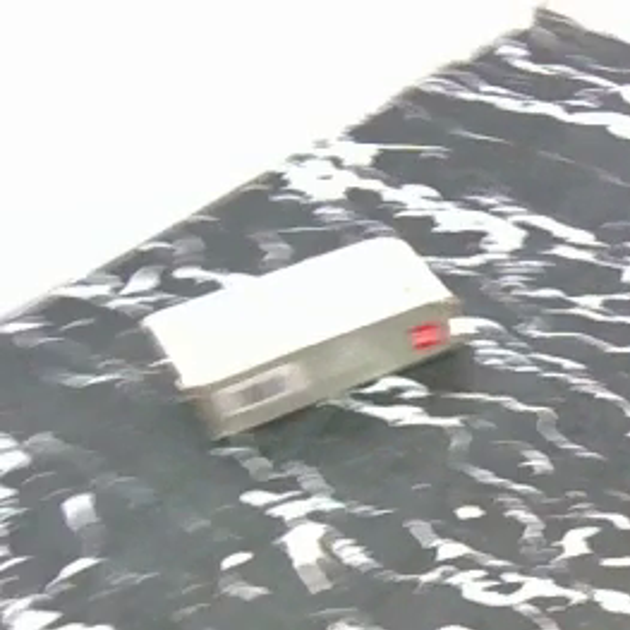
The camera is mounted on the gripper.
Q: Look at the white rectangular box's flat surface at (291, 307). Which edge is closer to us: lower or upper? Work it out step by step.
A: Normal (right, down, forward): [-0.21, -0.76, -0.62]
Result: The lower edge.
